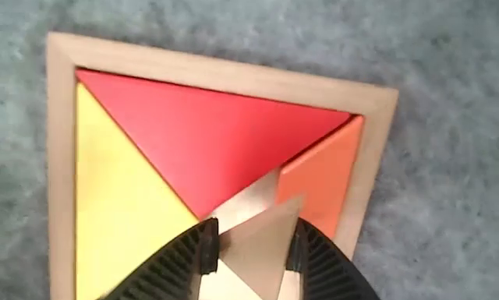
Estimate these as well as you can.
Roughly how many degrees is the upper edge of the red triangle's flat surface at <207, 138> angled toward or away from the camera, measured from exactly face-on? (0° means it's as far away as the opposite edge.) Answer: 15° toward the camera.
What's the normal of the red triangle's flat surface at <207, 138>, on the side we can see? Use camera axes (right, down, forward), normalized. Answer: [-0.01, 0.29, -0.96]
